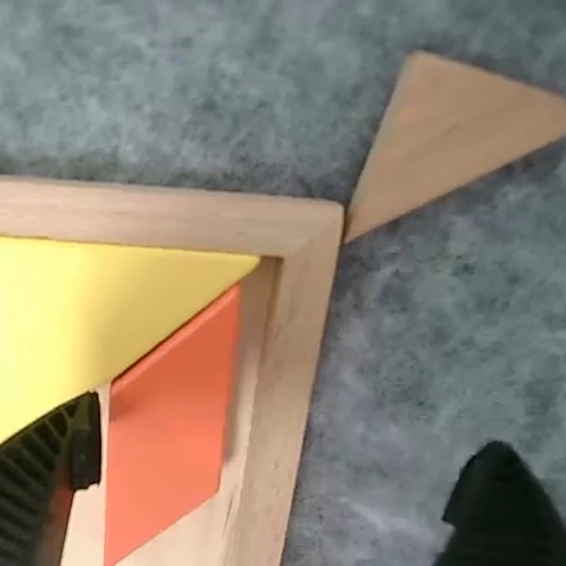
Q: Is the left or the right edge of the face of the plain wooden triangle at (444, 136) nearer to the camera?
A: Left.
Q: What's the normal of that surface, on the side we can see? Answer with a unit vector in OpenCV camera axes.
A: x=0.17, y=0.28, z=-0.94
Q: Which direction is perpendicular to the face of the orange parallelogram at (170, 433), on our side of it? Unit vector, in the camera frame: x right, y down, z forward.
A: x=0.19, y=0.33, z=-0.93
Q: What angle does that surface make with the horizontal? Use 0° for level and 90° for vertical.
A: 2 degrees.
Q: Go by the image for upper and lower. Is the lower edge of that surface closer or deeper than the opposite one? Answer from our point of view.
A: Deeper.
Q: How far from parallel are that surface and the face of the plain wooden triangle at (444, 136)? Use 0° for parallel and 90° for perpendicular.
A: 3 degrees.
